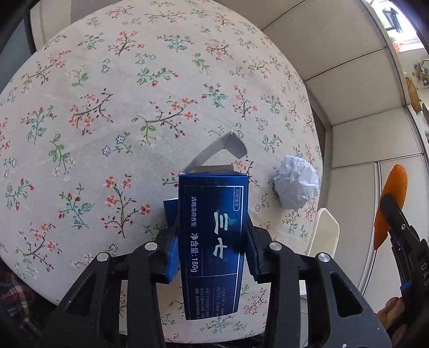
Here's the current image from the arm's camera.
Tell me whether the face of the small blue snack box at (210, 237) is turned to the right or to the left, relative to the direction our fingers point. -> right
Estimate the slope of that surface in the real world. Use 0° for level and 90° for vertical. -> 19 degrees
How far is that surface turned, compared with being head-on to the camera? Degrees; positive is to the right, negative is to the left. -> 10
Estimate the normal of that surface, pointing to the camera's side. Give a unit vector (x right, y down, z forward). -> (0.20, -0.05, -0.98)
